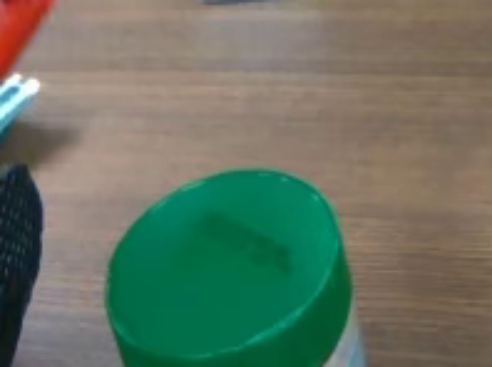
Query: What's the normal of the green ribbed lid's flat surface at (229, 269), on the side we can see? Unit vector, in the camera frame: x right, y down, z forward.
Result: [-0.21, -0.71, -0.67]
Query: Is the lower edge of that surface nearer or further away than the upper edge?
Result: Nearer.
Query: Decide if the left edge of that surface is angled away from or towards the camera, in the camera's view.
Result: Away from the camera.
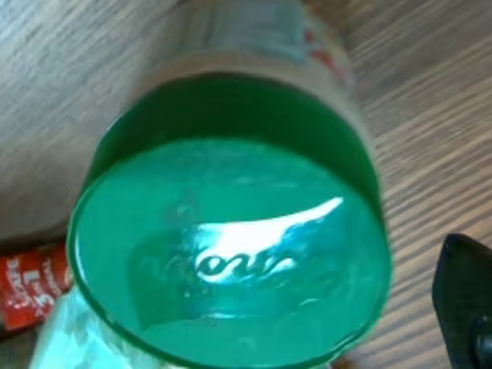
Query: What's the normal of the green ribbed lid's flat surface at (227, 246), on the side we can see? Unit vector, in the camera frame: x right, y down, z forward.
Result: [-0.06, 0.58, -0.82]
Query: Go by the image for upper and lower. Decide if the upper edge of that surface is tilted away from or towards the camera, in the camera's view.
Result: Towards the camera.
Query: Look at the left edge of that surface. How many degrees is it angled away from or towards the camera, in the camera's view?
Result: 7° away from the camera.
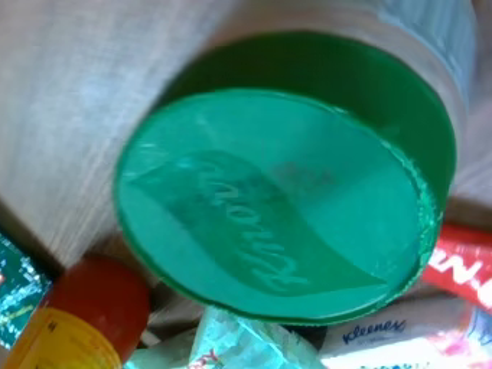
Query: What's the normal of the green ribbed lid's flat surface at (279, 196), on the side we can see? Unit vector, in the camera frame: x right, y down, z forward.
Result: [-0.26, 0.59, -0.77]
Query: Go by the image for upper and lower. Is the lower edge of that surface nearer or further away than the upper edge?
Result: Further away.
